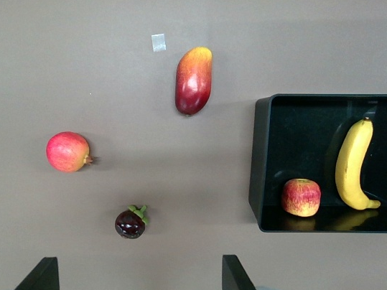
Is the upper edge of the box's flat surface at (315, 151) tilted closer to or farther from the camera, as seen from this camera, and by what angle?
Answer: 14° closer to the camera
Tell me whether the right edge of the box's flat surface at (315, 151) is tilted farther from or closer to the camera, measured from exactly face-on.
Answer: Farther from the camera
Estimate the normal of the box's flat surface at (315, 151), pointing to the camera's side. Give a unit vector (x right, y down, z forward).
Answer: [0.10, 0.19, -0.98]
